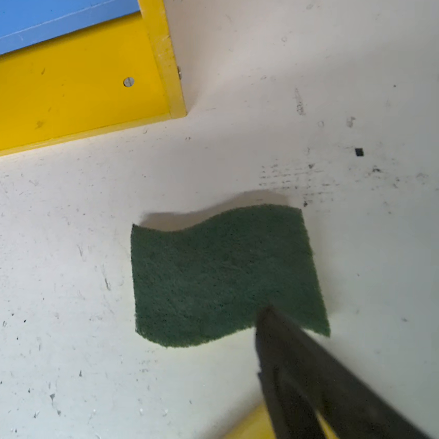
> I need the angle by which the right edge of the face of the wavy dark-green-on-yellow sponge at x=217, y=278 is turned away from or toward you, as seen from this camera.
2 deg toward me
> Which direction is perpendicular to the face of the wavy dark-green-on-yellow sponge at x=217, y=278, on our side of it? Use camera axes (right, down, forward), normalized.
x=-0.03, y=-0.14, z=-0.99
